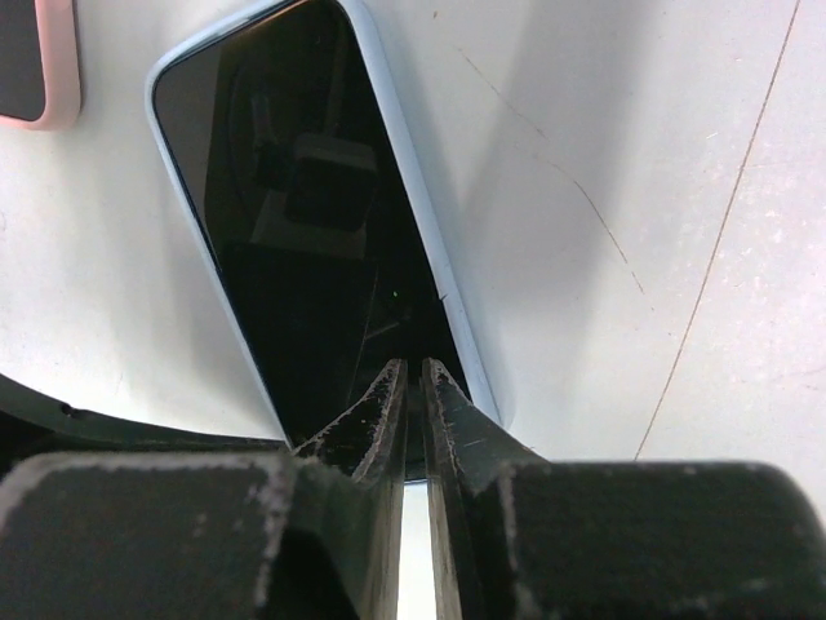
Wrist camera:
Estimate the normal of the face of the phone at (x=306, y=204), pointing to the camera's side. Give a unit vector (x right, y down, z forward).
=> x=-0.36, y=0.31, z=-0.88
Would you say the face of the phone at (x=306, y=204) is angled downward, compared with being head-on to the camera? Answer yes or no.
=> yes
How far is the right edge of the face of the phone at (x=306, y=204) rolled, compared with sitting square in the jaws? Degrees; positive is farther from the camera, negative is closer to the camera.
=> -20
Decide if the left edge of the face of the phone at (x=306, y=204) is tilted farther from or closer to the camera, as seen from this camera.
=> farther
